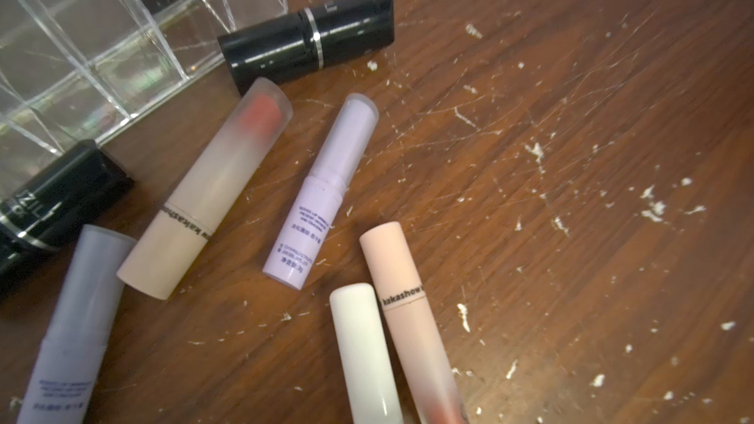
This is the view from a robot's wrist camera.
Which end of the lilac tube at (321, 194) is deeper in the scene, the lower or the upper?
Upper
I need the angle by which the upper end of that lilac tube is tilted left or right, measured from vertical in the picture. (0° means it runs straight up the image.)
Right by 24 deg
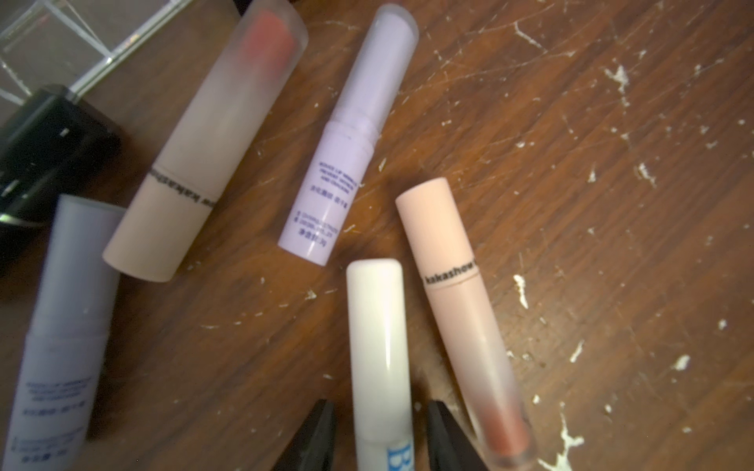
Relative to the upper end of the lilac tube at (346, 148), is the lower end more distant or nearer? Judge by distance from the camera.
Nearer
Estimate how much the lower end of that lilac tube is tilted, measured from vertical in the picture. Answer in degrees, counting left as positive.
24
